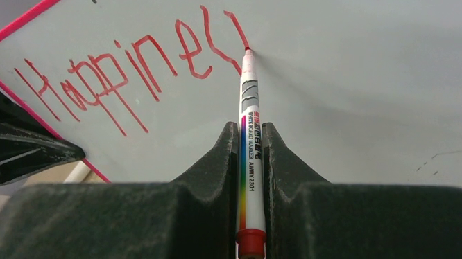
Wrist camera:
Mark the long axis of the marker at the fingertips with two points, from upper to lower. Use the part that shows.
column 248, row 48 and column 252, row 258
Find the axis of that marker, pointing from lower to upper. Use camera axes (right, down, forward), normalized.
x=0.04, y=-0.63, z=0.77
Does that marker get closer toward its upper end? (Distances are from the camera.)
no
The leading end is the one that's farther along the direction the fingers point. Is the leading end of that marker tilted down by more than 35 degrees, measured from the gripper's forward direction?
no
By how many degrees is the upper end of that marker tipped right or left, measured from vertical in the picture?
left by 1 degree
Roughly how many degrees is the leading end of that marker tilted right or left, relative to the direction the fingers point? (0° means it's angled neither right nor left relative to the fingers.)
left by 1 degree
